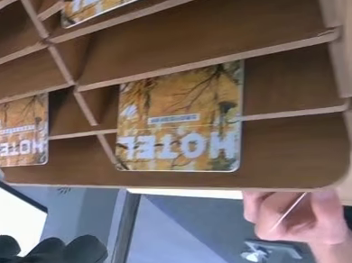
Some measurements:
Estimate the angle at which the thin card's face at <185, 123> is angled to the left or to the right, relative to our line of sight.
25° to the left.

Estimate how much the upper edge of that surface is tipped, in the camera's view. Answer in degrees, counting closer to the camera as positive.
-14

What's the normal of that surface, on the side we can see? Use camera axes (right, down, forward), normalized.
[-0.43, -0.21, -0.88]

